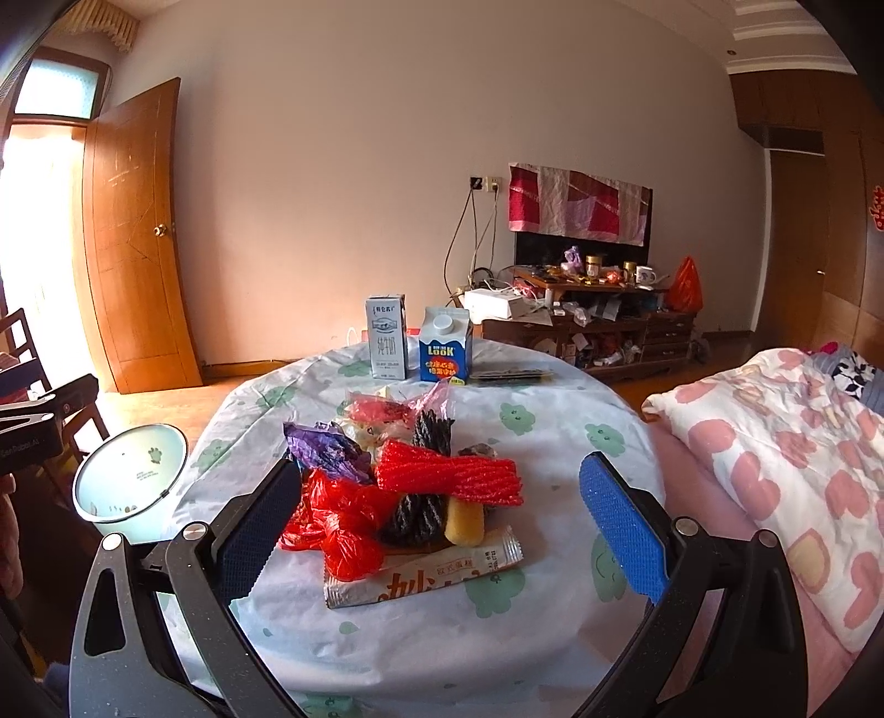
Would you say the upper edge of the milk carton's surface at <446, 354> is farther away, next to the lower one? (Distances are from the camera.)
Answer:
no
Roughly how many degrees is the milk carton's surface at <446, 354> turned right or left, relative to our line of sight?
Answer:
left by 12°
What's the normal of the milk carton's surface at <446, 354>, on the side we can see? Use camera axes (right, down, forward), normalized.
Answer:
(-0.21, 0.37, -0.91)
